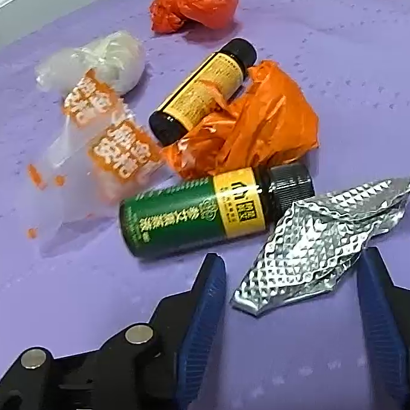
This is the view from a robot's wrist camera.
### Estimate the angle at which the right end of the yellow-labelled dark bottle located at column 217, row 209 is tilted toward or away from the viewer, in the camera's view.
Toward the viewer by 7 degrees.

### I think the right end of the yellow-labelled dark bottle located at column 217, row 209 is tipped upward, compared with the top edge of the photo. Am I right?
Yes.

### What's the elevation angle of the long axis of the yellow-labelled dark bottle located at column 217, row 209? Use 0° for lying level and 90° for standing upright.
2 degrees.

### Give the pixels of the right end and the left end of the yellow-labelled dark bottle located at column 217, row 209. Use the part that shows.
column 311, row 179 and column 123, row 238

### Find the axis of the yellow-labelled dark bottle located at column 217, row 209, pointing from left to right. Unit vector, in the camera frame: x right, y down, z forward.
[0.95, -0.29, -0.14]

